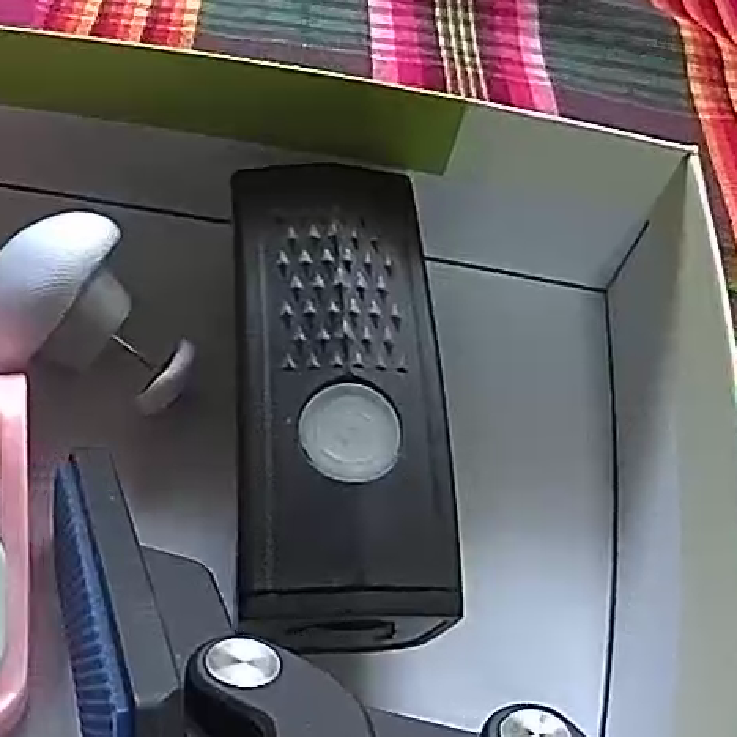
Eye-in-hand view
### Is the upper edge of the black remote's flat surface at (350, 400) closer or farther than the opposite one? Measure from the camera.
farther

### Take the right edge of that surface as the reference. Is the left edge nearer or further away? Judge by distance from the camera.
nearer

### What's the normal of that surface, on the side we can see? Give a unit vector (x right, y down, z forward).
x=0.21, y=-0.49, z=-0.85

